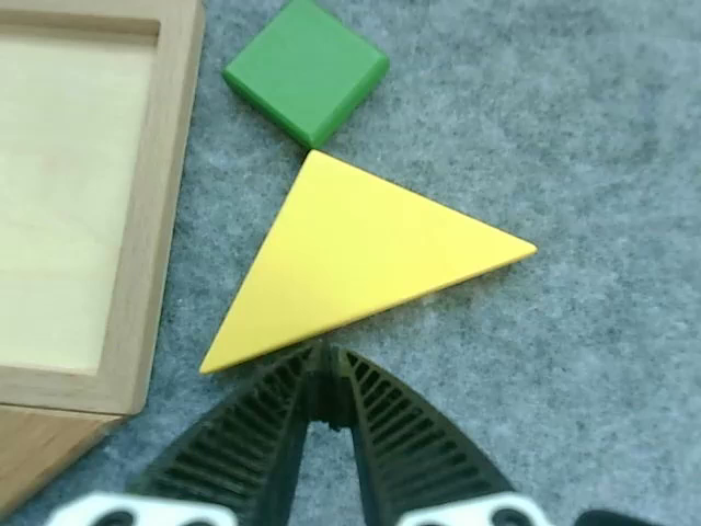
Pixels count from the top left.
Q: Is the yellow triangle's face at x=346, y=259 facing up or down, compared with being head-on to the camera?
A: up
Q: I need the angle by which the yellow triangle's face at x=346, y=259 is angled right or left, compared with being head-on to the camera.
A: 1 degree left
